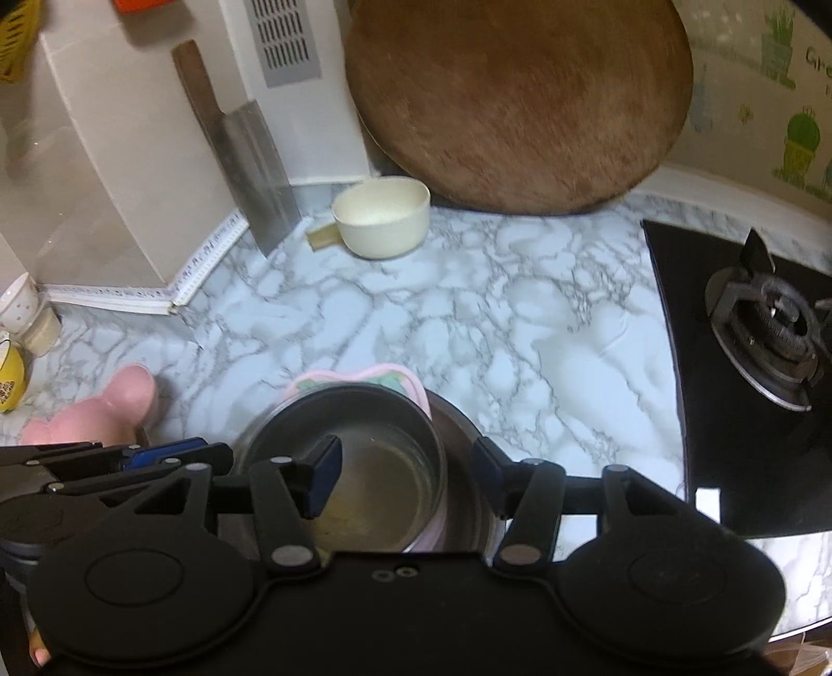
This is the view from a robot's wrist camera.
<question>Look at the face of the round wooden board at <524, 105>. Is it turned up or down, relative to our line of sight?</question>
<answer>down</answer>
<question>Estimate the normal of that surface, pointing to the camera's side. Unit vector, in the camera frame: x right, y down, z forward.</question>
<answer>[-0.15, 0.80, -0.58]</answer>
